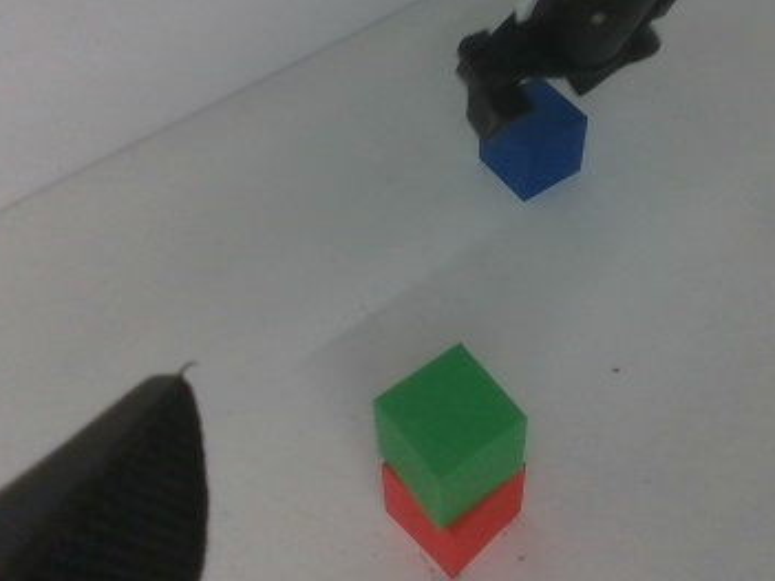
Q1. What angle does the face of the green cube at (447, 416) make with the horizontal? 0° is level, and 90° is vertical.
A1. 6°.

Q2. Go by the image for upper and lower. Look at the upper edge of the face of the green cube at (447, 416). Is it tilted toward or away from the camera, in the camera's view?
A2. Away.

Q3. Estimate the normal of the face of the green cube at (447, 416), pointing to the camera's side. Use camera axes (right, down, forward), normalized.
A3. [-0.05, -0.49, -0.87]

